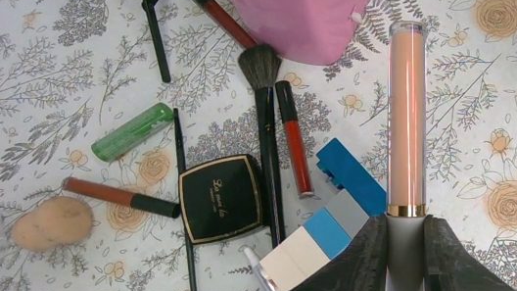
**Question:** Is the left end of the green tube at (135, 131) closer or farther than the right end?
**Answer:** Farther

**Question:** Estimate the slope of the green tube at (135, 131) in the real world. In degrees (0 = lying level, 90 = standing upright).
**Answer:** 3°

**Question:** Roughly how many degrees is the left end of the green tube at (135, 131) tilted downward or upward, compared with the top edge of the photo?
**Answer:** Downward by 34°

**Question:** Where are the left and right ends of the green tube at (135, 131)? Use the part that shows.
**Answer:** (97, 157) and (170, 108)

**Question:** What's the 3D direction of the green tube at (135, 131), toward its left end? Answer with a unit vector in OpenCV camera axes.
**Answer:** (-0.80, 0.59, 0.12)

